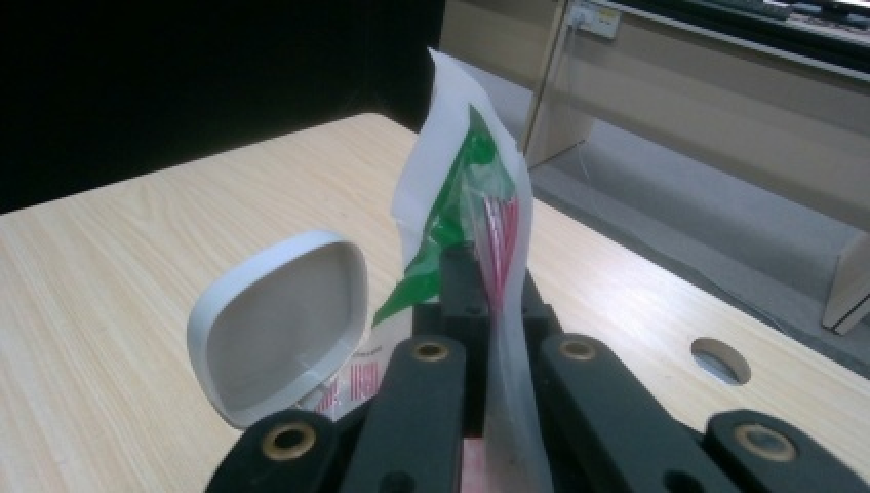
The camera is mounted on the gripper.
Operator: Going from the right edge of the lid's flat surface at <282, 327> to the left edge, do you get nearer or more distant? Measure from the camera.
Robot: Nearer
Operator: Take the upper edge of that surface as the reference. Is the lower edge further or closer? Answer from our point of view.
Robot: Further
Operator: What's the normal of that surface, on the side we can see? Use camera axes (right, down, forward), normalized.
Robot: [0.78, 0.51, -0.37]
